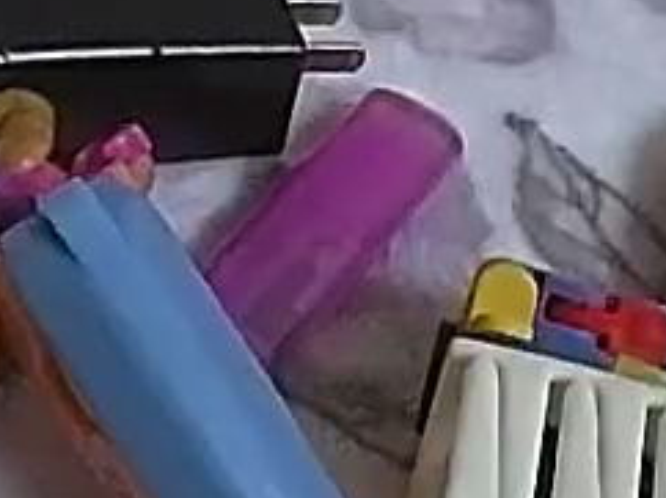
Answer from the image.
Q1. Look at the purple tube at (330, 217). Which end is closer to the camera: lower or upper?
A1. lower

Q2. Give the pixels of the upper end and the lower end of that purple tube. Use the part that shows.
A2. (432, 107) and (229, 328)

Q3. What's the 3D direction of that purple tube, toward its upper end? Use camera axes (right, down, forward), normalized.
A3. (0.51, -0.57, 0.64)

